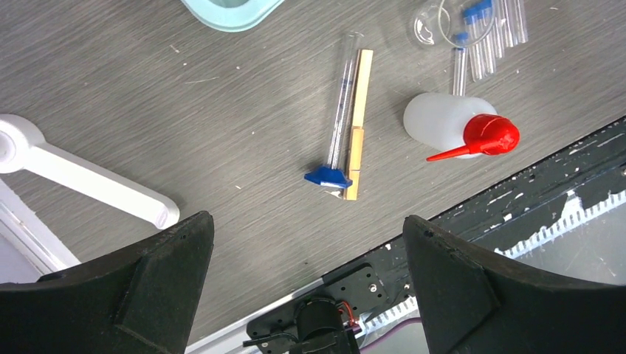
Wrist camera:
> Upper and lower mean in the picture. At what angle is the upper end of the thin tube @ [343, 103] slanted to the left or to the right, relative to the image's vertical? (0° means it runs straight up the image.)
8° right
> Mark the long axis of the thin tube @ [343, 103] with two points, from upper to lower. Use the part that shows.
[354, 31] and [333, 169]
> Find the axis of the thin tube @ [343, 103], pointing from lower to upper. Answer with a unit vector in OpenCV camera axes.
x=0.13, y=-0.96, z=-0.23
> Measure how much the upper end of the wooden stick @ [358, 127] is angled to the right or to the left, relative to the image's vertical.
6° right
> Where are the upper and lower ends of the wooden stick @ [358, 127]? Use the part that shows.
[365, 49] and [350, 200]
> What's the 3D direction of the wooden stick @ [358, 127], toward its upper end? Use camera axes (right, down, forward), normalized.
x=0.07, y=-0.97, z=-0.22
